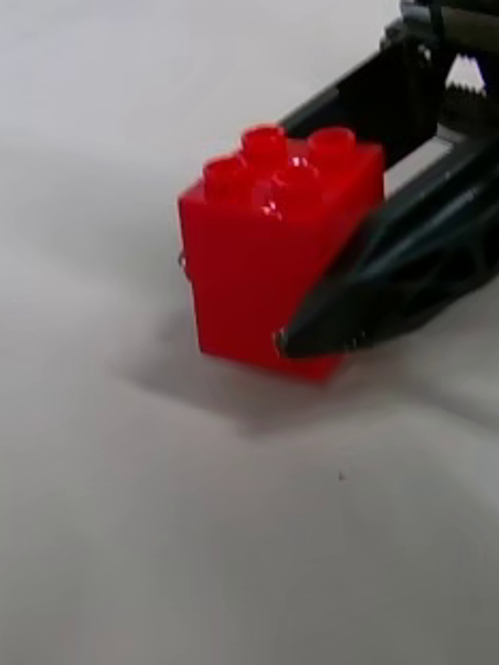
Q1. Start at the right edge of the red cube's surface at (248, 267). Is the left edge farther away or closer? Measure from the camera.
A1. farther away

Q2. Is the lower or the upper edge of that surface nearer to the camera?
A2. upper

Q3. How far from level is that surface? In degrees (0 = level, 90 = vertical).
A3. 87 degrees

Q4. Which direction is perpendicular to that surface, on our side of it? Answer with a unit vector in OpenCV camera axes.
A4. x=-0.41, y=0.55, z=-0.73

